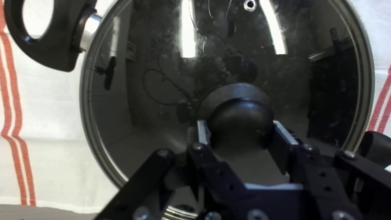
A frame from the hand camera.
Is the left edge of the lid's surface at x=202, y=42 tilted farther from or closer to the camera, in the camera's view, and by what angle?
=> 2 degrees closer to the camera
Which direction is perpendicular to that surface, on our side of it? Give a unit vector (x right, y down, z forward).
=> (0.01, 0.25, -0.97)
